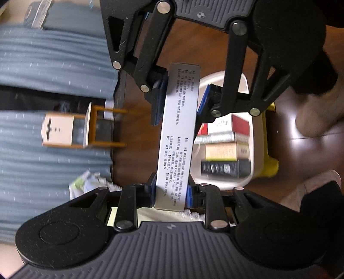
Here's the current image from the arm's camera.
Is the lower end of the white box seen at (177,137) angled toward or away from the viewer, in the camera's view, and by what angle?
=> 11 degrees away
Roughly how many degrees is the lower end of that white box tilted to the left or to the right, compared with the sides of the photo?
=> 7 degrees left
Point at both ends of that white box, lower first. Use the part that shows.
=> (168,210) and (185,63)
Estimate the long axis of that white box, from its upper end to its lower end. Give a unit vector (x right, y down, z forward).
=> x=-0.11, y=0.98, z=0.17
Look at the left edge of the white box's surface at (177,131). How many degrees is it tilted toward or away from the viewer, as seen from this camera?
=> 3 degrees away
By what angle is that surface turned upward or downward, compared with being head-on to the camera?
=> 7 degrees down
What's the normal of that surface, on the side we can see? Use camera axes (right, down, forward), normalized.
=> x=-0.08, y=0.16, z=-0.98
